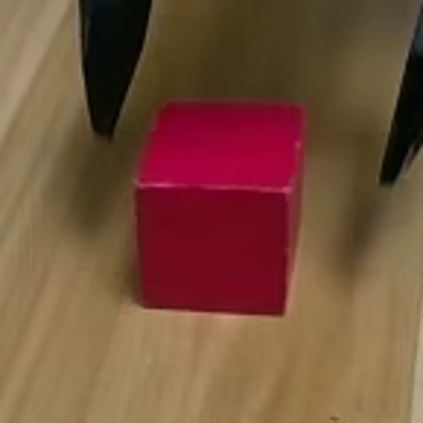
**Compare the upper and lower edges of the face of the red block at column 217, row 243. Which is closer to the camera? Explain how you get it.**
Normal (right, down, forward): [-0.16, 0.51, -0.85]
Result: the upper edge

